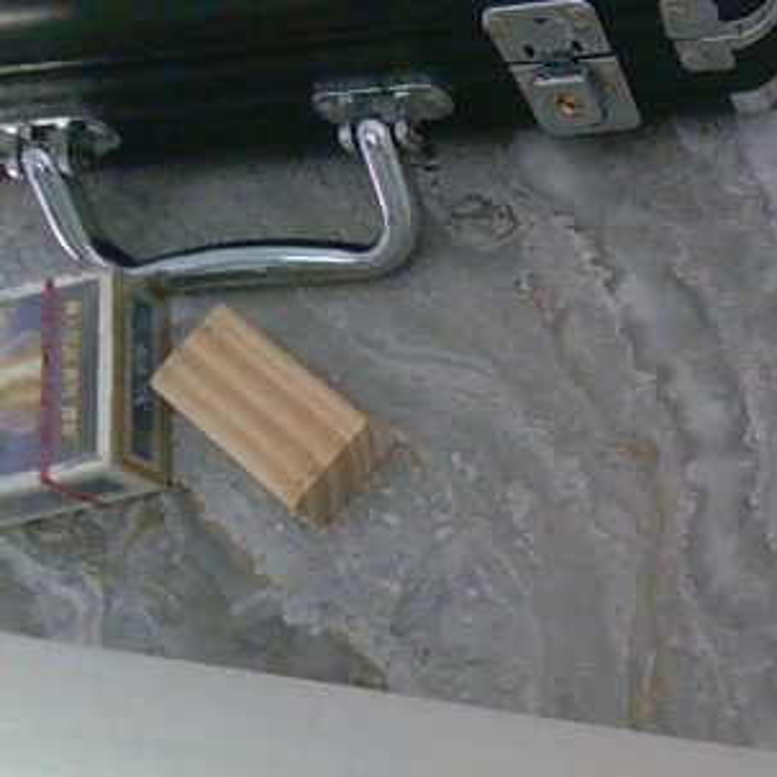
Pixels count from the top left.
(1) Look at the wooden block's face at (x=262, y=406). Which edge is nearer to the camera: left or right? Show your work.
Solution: Normal (right, down, forward): [-0.49, -0.41, -0.77]
Result: right
